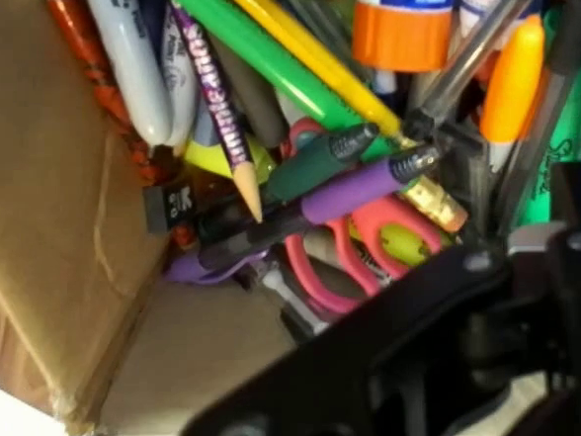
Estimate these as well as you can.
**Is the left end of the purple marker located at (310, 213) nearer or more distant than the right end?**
More distant.

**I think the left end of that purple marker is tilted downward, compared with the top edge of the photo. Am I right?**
Yes.

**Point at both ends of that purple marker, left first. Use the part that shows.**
(169, 284) and (437, 149)

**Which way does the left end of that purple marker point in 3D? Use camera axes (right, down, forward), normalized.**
x=-0.58, y=0.30, z=0.76

